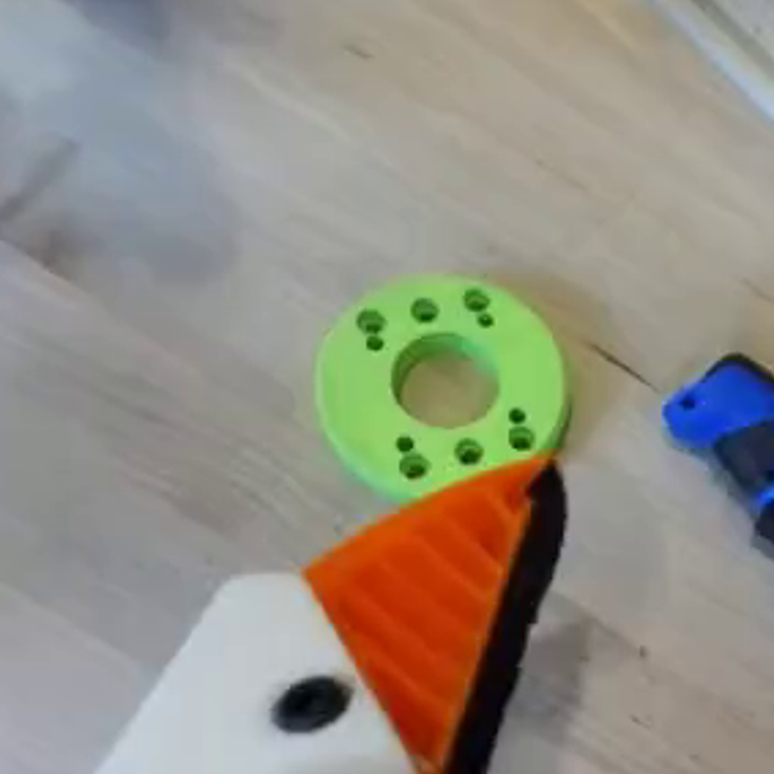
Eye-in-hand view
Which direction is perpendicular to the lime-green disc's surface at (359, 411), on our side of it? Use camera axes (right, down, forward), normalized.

(-0.07, -0.39, -0.92)

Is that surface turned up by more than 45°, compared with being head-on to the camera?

No.

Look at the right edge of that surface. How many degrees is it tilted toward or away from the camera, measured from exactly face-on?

6° toward the camera.

